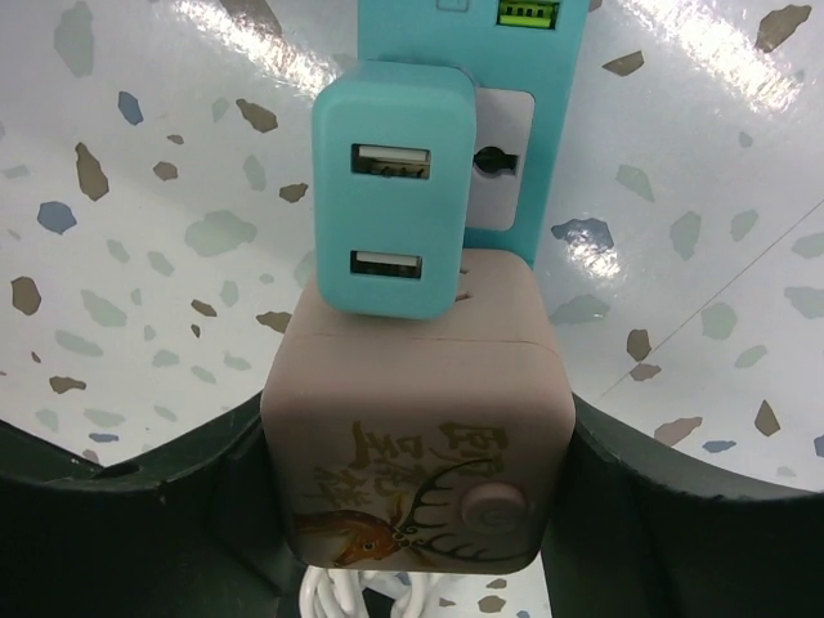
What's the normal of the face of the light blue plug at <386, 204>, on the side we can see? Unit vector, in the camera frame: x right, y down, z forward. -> (-0.09, 0.50, -0.86)
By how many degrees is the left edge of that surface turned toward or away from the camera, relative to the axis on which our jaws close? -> 4° away
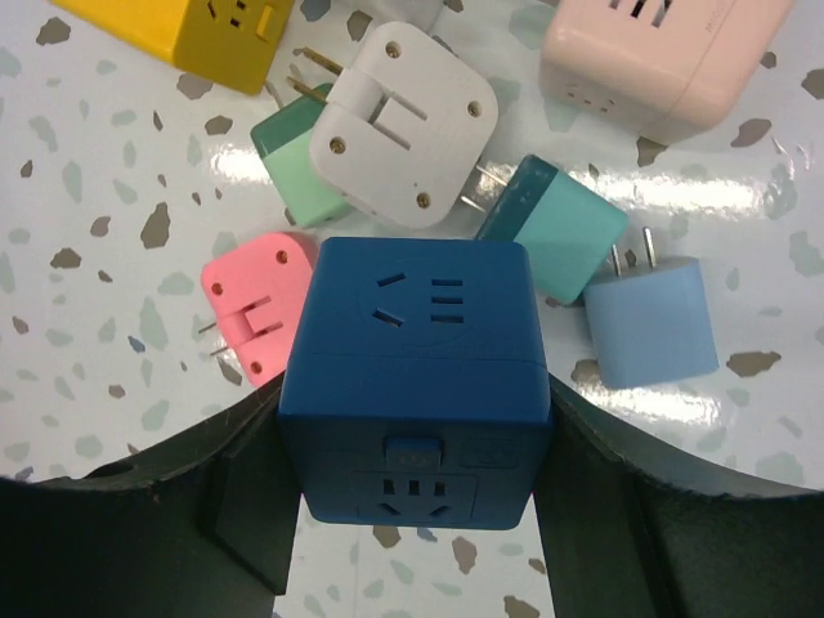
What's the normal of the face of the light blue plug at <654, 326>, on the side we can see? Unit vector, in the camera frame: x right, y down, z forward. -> (-0.23, 0.19, -0.95)
